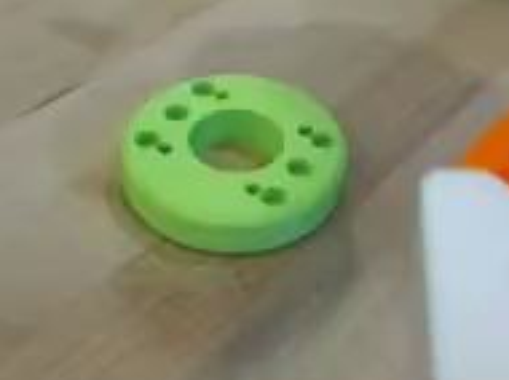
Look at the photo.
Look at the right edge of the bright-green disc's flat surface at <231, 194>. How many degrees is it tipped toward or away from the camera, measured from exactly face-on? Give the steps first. Normal (right, down, forward): (0.05, -0.70, -0.71)
Result: 3° away from the camera
